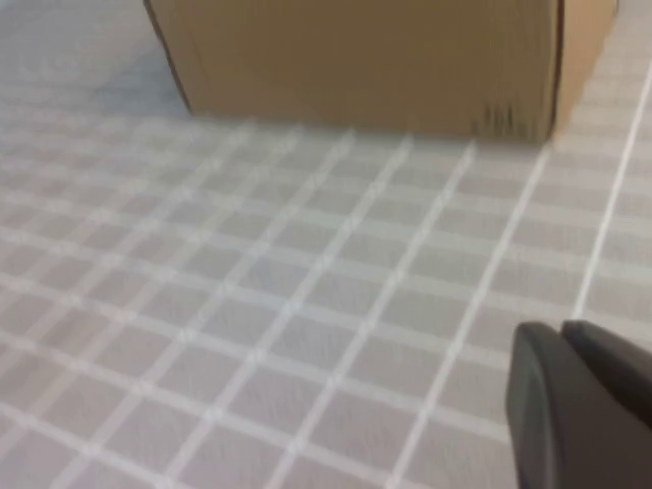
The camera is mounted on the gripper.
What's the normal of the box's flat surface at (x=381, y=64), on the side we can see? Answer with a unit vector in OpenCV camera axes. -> [-0.44, 0.69, -0.58]
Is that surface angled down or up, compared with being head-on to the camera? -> Down
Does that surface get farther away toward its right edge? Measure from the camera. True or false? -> False
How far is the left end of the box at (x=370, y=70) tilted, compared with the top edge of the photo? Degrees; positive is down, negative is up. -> -1
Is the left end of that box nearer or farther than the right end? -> Farther
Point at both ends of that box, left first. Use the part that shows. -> (x=148, y=64) and (x=605, y=74)
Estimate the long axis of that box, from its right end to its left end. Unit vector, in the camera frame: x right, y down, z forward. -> [-0.86, -0.16, 0.48]
